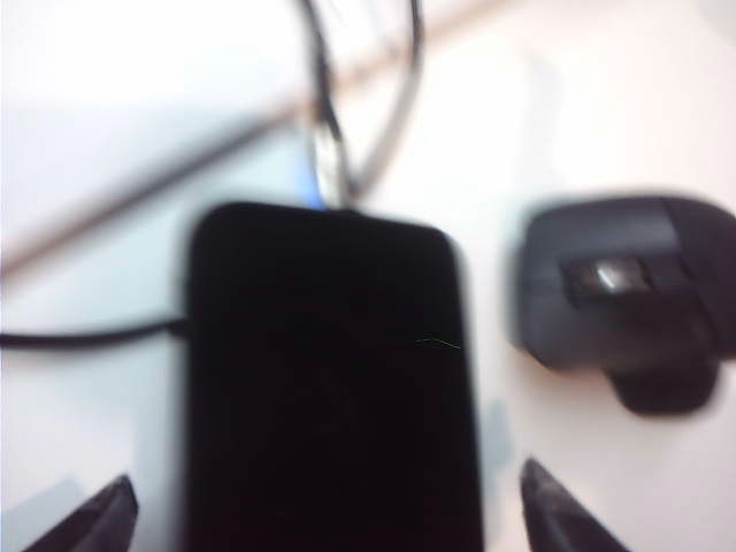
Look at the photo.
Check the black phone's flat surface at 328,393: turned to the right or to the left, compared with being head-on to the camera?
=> to the right
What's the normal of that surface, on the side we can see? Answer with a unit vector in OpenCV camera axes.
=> (0.45, -0.09, -0.89)
